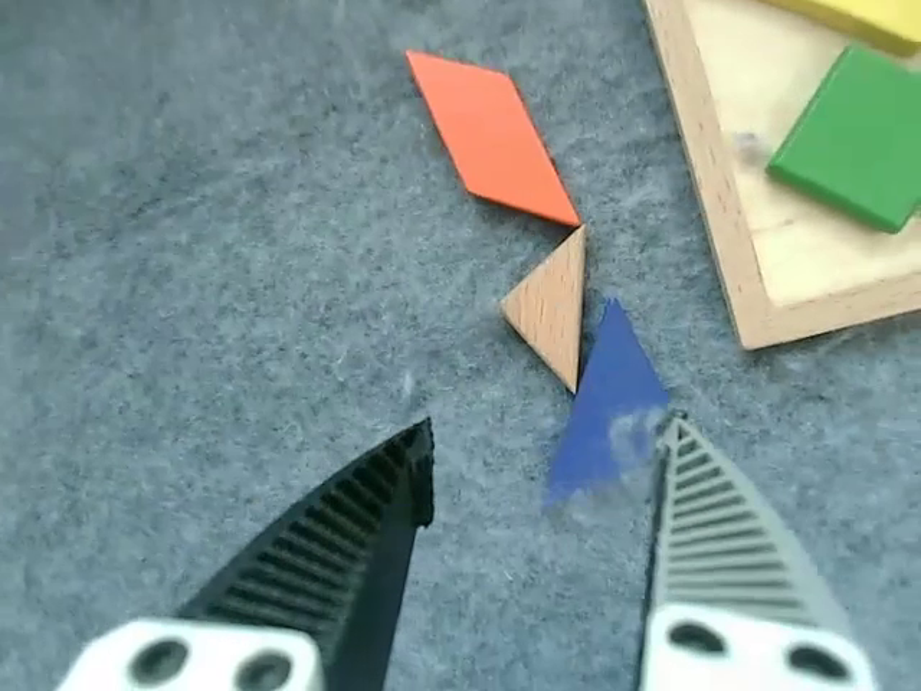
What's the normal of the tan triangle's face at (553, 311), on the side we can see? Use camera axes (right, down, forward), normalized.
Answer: (-0.26, 0.02, -0.97)
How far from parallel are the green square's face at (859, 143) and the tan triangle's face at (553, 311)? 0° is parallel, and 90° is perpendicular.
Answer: 1 degree.
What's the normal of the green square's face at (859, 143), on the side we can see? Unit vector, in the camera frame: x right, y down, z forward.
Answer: (-0.25, 0.03, -0.97)
